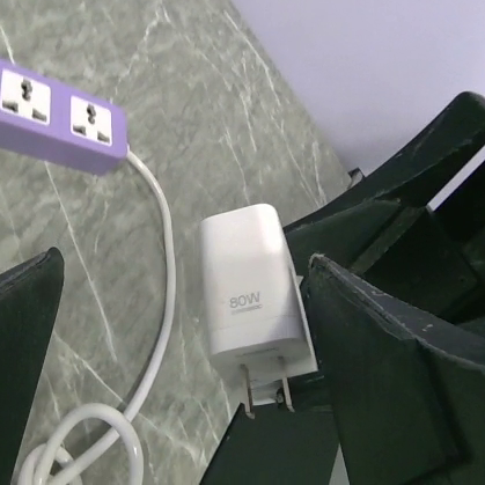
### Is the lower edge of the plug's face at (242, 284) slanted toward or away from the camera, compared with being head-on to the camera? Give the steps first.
Normal (right, down, forward): [-0.24, -0.55, -0.80]
Result: Toward the camera

